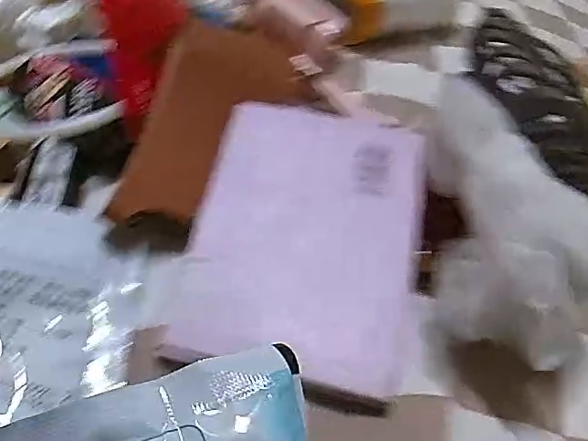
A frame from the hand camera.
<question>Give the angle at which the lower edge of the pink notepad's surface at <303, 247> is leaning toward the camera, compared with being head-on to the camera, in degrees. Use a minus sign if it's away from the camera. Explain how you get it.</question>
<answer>Normal (right, down, forward): [0.02, -0.57, -0.82]
Result: 32</answer>
